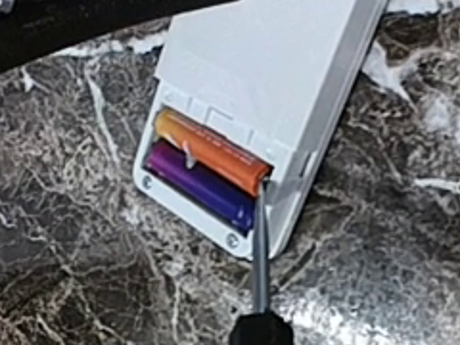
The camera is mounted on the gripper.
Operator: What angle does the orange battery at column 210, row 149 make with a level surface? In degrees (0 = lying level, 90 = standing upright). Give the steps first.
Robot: Ends: right column 265, row 182; left column 156, row 116
Axis, left to right (right, down, forward): [0.71, 0.44, -0.55]
Up: [-0.62, 0.02, -0.78]
Result: 0°.
